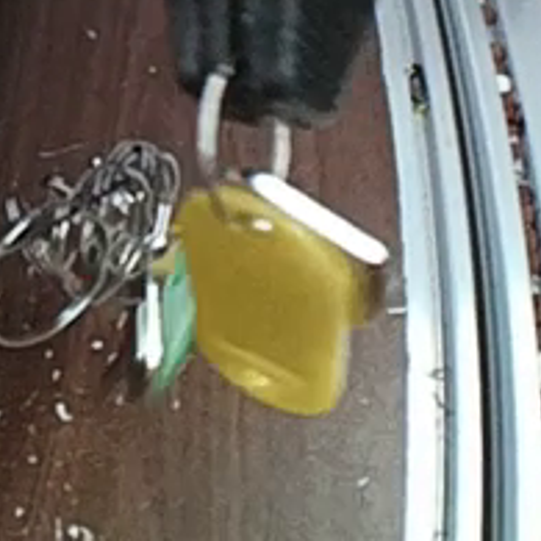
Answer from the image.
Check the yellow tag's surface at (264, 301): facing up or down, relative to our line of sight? down
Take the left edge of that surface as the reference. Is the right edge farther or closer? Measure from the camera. closer
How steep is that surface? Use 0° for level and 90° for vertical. 80 degrees
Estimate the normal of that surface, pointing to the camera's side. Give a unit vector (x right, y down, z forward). [-0.33, 0.75, -0.58]
